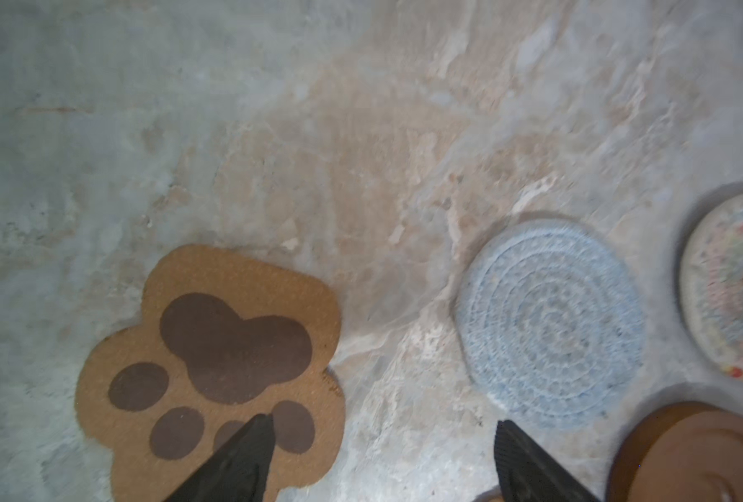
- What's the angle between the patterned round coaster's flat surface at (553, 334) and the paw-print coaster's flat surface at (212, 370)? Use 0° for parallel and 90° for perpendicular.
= 3°
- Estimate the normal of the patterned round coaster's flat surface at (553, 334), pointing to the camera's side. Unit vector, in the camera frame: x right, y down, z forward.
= x=0.04, y=-0.10, z=-0.99
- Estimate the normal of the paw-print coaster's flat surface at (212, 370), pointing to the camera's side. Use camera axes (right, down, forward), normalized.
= x=0.08, y=-0.06, z=-1.00
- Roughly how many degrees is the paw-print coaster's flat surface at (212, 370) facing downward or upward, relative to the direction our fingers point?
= 28° upward
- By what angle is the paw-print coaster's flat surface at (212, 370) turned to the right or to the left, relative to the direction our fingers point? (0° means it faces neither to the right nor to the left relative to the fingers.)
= 9° to the right
